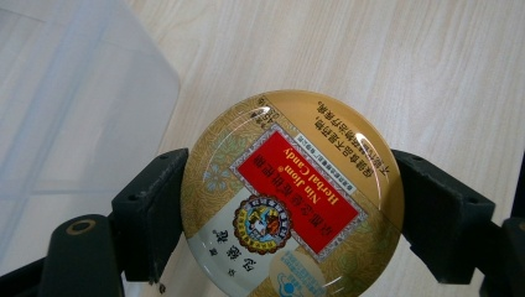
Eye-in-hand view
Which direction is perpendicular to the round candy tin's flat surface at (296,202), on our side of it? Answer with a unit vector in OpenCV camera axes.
[-0.03, -0.04, -1.00]
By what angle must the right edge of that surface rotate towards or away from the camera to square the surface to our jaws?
Turn it 2° away from the camera
